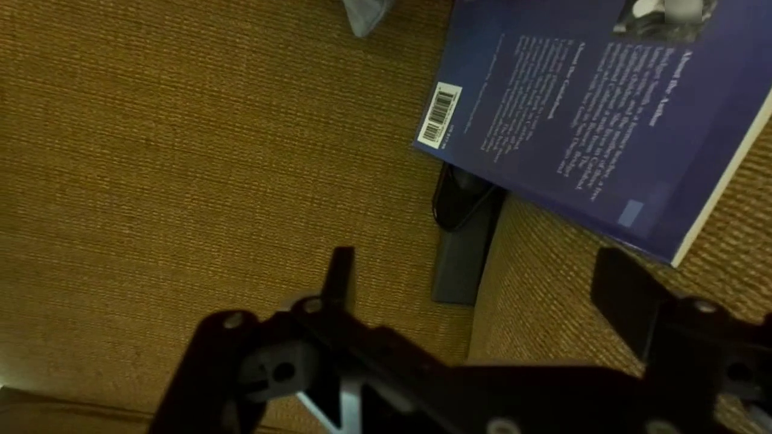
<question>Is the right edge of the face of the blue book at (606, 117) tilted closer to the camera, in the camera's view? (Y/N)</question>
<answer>Y</answer>
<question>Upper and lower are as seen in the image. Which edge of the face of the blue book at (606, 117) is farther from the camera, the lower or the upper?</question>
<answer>upper</answer>
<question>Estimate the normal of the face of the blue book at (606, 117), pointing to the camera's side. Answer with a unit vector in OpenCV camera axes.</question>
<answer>[-0.78, -0.17, -0.60]</answer>
